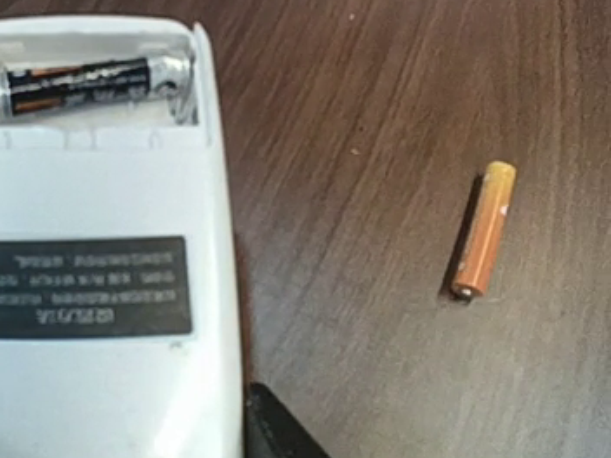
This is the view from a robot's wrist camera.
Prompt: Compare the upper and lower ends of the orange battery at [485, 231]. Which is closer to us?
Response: The lower end.

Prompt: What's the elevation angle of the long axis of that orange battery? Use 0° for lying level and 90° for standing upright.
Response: 1 degree.

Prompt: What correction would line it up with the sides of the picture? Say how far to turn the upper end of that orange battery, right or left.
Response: Turn it left by 15 degrees.

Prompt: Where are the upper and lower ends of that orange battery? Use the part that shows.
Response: [501, 162] and [465, 299]

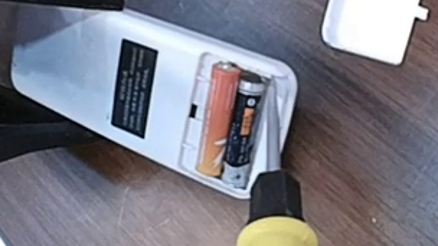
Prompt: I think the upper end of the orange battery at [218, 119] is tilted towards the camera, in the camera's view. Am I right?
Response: Yes.

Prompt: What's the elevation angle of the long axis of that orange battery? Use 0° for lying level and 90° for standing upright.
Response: 27 degrees.

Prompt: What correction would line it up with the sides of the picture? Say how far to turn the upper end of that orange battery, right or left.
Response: Turn it left by 11 degrees.

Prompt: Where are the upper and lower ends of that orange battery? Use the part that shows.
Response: [228, 62] and [207, 175]

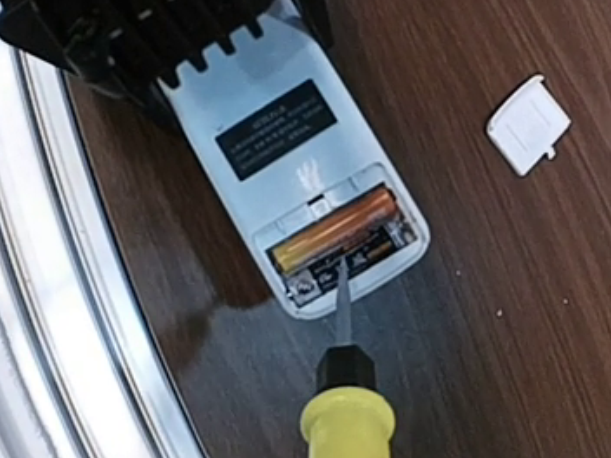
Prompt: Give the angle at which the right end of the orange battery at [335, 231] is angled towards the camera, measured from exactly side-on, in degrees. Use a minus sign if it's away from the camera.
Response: 2

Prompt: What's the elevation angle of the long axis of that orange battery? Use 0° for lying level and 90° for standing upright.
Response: 20 degrees.

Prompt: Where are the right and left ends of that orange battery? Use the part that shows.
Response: [394, 197] and [276, 265]

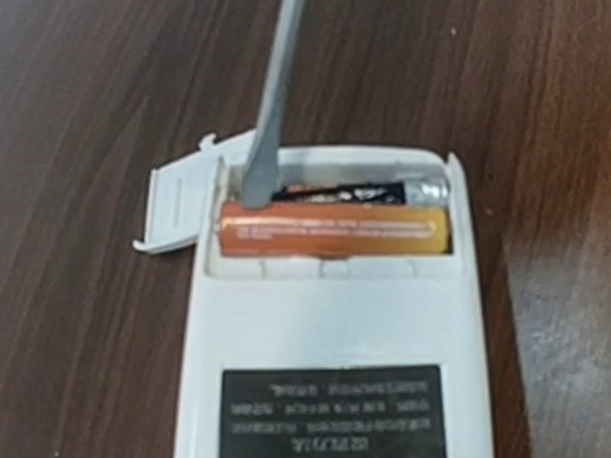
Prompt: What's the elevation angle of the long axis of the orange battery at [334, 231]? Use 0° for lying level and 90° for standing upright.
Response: 30 degrees.

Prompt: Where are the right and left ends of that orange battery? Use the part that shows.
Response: [448, 229] and [219, 233]

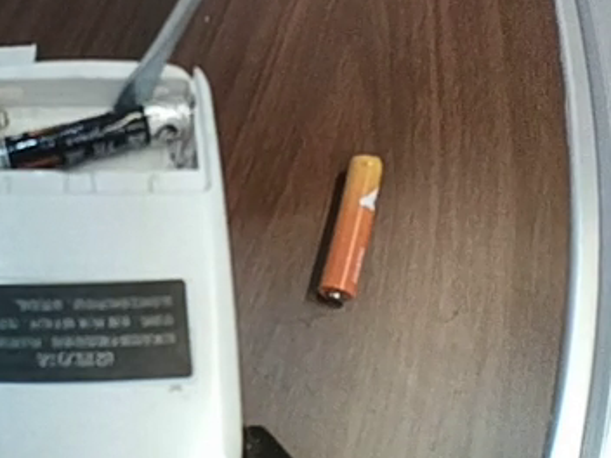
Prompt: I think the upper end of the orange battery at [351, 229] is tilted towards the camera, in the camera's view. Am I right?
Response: No.

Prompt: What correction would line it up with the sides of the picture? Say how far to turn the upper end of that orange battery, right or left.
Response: Turn it left by 14 degrees.

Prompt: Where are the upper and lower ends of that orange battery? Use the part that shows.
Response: [368, 155] and [332, 304]

